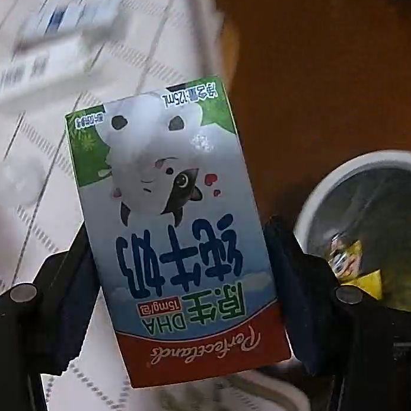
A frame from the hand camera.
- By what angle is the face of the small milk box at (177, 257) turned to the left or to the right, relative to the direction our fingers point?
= to the left by 1°
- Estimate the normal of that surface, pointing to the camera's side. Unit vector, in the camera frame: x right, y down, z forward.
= x=0.04, y=-0.03, z=-1.00
